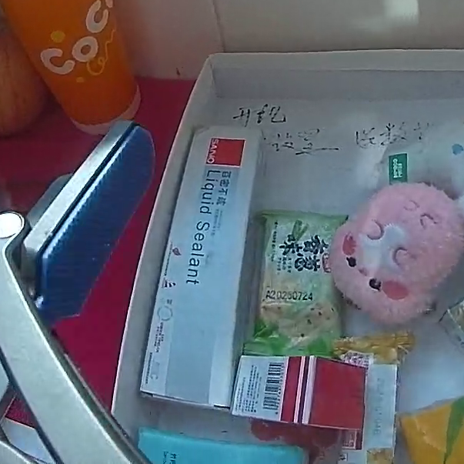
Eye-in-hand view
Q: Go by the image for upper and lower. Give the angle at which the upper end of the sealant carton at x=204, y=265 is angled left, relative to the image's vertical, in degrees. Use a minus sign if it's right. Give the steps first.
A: Ends: upper x=230, y=124; lower x=185, y=404
Result: -9
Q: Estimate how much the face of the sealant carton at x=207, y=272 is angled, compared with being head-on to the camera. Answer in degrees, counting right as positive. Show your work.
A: Normal (right, down, forward): (-0.19, -0.43, -0.88)
Result: -15
